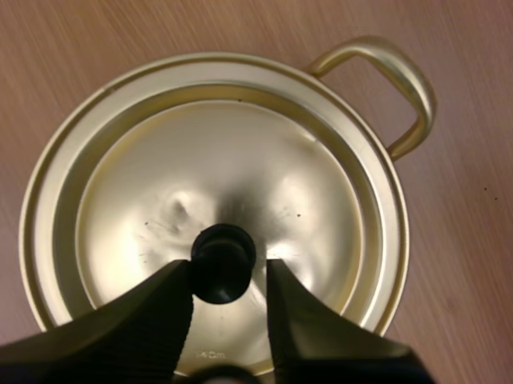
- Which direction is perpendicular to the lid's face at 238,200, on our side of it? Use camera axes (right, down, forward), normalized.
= [-0.04, 0.12, -0.99]
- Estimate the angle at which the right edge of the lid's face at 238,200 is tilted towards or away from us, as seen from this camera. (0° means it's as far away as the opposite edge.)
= towards us by 6 deg
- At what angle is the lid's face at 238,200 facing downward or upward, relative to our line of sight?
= downward by 8 deg
